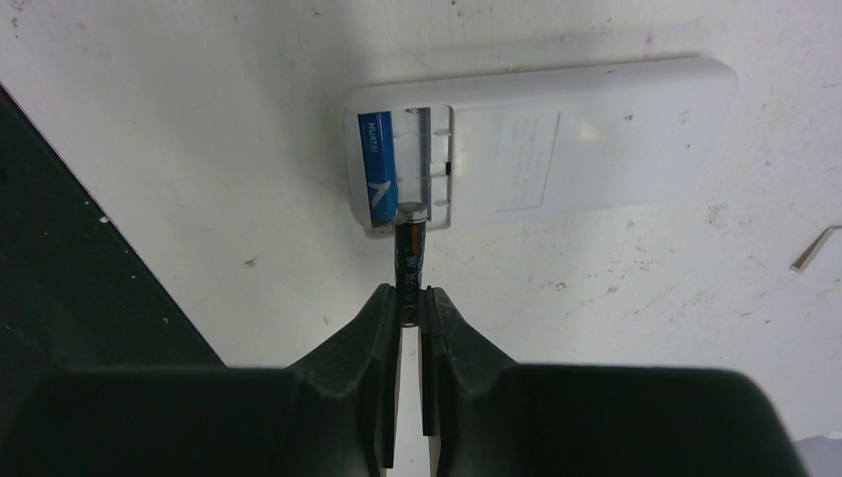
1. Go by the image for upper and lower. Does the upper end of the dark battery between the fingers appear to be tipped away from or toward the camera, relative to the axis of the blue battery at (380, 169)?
away
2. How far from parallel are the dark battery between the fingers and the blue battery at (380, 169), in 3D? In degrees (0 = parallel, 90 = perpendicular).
18 degrees
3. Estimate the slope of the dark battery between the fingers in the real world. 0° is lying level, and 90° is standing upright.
15 degrees
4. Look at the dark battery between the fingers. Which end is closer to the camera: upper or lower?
upper
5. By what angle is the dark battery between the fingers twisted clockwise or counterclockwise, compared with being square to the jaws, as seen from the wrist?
clockwise by 2 degrees
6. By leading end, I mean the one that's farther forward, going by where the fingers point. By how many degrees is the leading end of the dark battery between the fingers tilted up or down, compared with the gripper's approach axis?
up by 66 degrees
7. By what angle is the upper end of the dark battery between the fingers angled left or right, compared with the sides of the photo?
right by 2 degrees
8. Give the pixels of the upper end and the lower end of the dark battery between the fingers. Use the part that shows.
(410, 202) and (406, 326)
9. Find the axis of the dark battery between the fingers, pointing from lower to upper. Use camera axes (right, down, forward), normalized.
(0.04, -0.90, -0.44)
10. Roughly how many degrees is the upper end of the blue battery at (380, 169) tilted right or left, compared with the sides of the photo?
left by 6 degrees
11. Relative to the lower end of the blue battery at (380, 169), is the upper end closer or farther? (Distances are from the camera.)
closer
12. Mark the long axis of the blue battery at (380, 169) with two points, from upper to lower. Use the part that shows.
(374, 113) and (385, 224)
